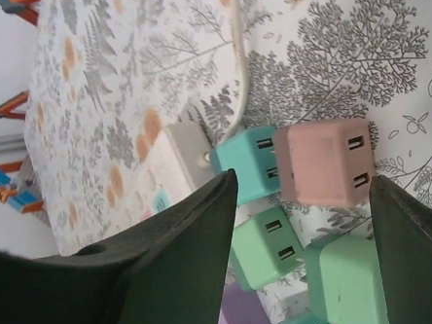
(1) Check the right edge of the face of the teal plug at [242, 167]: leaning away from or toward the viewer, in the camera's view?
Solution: toward the viewer
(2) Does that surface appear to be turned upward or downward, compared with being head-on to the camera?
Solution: downward
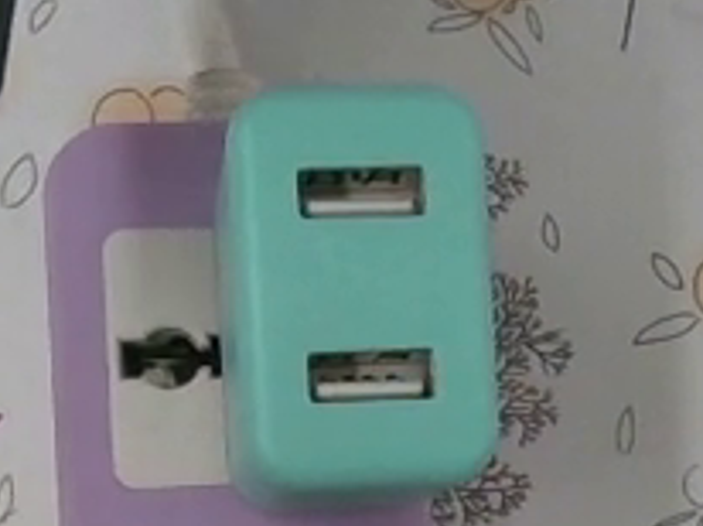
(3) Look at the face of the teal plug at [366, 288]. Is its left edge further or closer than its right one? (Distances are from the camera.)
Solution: closer
